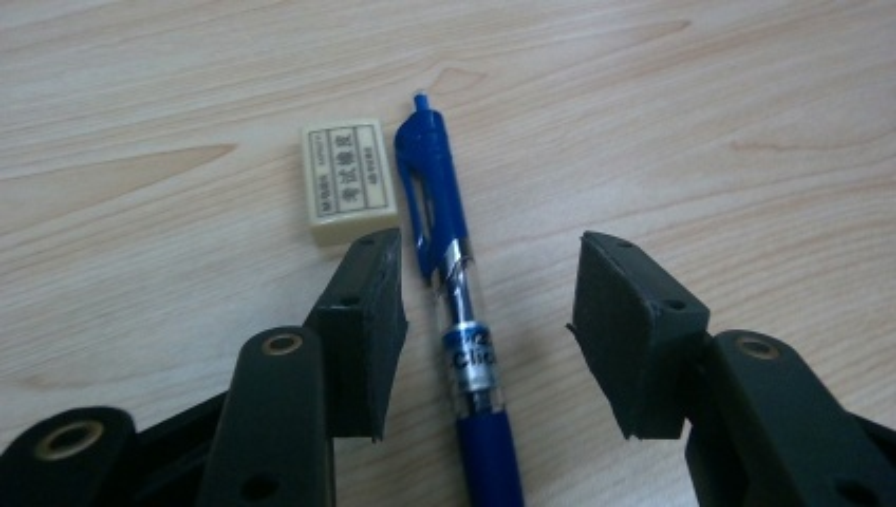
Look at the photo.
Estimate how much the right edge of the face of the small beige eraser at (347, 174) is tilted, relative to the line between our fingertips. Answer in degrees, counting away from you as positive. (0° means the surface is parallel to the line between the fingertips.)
5
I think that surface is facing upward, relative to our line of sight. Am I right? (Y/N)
Y
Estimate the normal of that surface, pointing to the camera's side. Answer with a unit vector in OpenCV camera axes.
(0.08, -0.42, -0.90)
